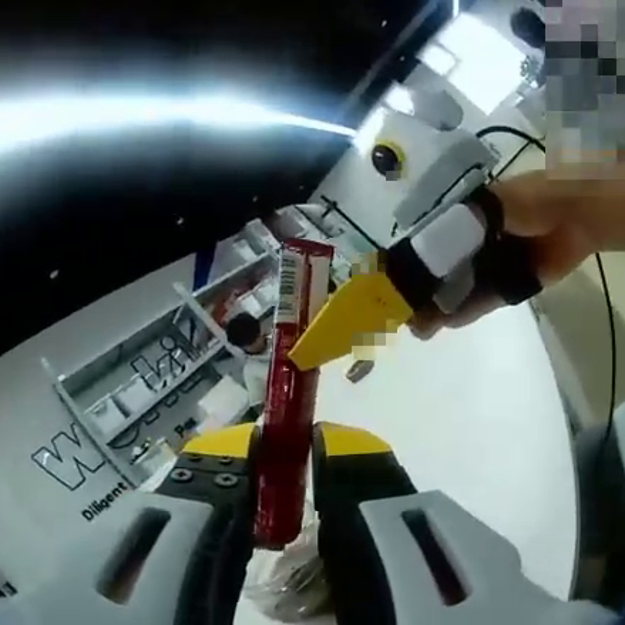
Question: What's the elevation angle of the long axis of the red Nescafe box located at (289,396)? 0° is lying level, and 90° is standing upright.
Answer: 40 deg

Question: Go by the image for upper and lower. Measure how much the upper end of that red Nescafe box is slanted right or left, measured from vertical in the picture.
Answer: 5 deg right

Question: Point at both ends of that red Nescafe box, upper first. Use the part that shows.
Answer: (302,239) and (276,549)

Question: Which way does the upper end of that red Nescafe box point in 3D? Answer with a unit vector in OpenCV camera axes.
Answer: (0.07, -0.97, 0.22)

